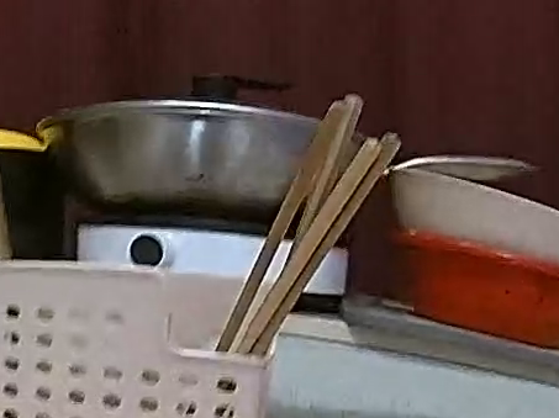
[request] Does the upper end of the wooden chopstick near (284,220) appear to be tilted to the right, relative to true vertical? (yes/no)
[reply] Yes.
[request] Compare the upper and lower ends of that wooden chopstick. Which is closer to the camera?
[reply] Upper.
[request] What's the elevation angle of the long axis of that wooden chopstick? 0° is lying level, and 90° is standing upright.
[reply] 56°.
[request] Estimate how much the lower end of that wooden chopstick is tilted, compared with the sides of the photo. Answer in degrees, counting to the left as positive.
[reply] 27
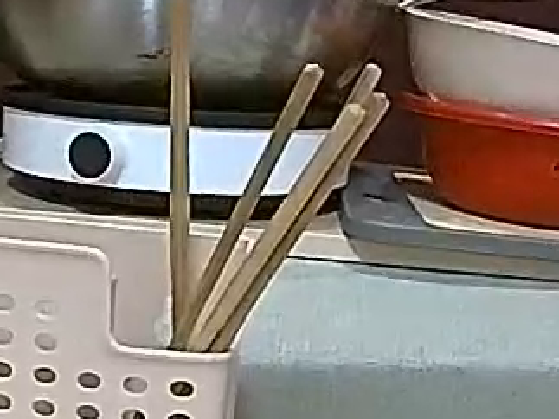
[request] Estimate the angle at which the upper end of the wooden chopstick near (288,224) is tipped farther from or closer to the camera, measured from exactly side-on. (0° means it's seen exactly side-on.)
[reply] Closer by 35°.
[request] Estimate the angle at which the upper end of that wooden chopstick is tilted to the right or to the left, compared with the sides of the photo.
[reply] Right by 35°.
